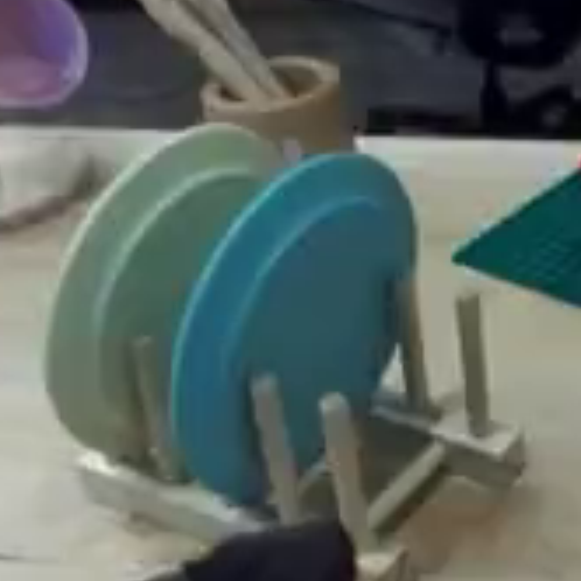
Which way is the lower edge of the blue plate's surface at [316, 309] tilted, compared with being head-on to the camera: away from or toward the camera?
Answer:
away
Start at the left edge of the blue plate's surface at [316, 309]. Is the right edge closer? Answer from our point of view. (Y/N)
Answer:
N
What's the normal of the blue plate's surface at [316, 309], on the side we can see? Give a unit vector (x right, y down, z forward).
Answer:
x=0.77, y=0.33, z=-0.55
